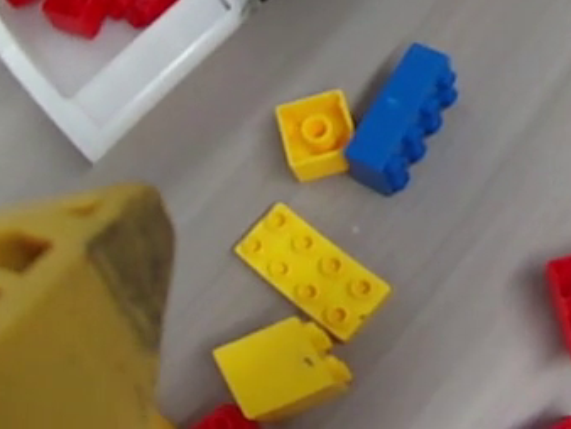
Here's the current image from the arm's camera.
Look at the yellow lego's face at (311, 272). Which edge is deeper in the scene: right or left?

left

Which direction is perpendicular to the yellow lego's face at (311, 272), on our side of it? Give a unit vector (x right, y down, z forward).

x=-0.23, y=-0.35, z=-0.91

